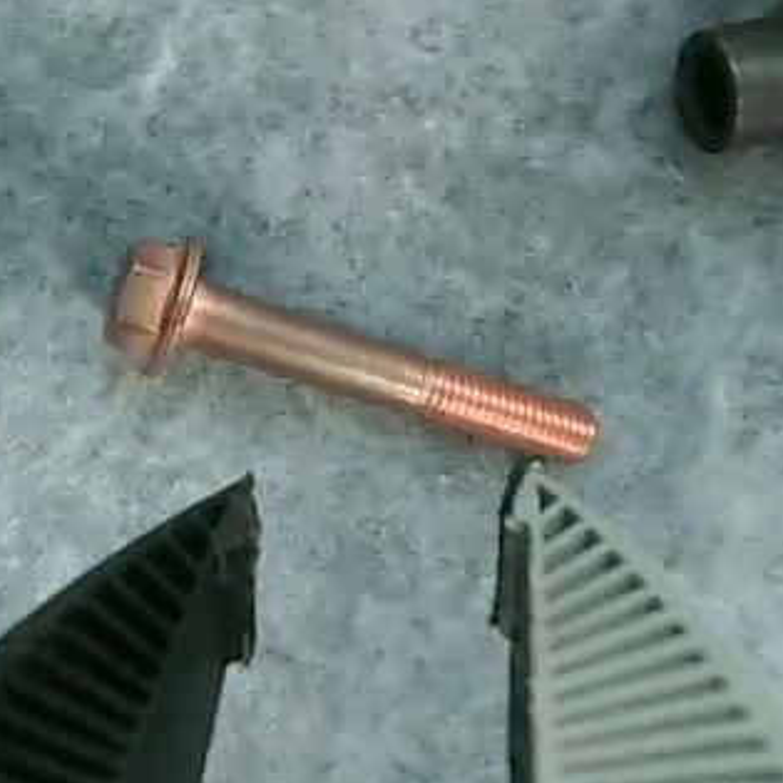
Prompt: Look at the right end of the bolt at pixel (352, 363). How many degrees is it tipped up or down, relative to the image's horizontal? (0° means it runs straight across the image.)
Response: 19 degrees down

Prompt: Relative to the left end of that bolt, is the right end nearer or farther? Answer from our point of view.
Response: farther

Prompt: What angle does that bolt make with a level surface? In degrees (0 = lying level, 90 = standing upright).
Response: 2 degrees

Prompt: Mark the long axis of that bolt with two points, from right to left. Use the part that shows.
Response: (594, 447) and (116, 282)

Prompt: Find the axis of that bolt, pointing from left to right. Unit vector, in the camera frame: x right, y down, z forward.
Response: (0.91, 0.31, 0.27)

